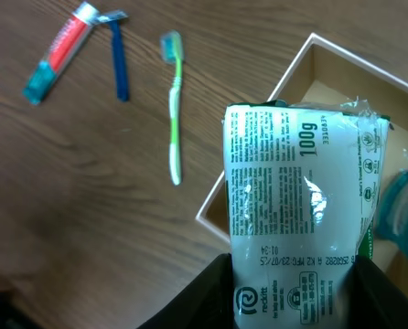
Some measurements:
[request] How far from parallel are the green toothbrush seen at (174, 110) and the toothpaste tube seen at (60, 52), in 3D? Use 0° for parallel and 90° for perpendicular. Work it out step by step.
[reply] Ends: lower (174, 185); upper (175, 30)
Axis, upper to lower (right, down, forward): (0.01, 0.99, -0.10)
Other ends: upper (92, 6); lower (27, 100)
Other axis, lower to upper: (0.56, -0.80, -0.21)
Result: 39 degrees
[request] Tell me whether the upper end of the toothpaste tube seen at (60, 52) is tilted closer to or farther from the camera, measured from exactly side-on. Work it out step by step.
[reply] Ends: upper (92, 6); lower (27, 100)
Axis, lower to upper (right, down, forward): (0.56, -0.80, -0.21)
Result: Closer
